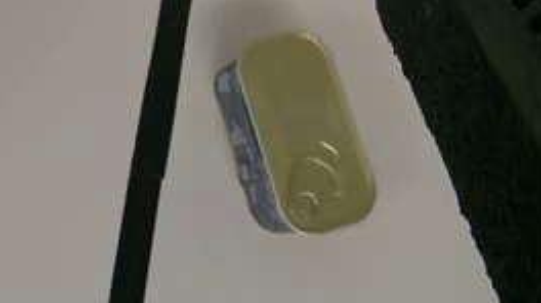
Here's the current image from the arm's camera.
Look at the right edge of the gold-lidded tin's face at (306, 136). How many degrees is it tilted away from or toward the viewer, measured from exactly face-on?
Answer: 22 deg away.
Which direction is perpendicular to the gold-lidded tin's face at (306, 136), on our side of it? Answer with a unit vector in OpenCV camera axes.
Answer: [0.34, -0.11, -0.94]
